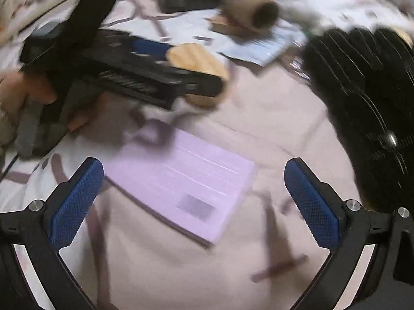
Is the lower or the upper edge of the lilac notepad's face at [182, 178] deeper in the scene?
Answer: The upper edge.
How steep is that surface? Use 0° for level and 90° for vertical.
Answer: 2°.
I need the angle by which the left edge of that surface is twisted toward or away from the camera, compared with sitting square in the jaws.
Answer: Away from the camera by 3°.
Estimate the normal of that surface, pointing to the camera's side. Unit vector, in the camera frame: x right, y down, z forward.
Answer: x=-0.01, y=-0.48, z=-0.88
